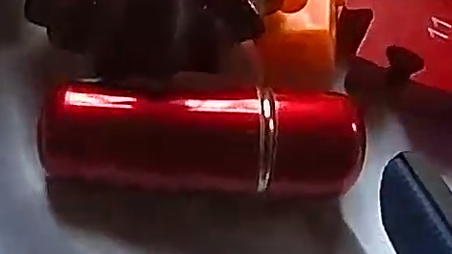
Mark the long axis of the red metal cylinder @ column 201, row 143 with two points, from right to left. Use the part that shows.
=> column 364, row 149 and column 38, row 130
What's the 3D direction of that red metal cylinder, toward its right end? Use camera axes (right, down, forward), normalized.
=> x=1.00, y=0.06, z=0.06
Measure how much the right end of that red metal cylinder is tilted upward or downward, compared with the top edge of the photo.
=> Down by 3 degrees.
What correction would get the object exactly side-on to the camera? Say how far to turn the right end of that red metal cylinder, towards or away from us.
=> Turn it towards us by 1 degree.
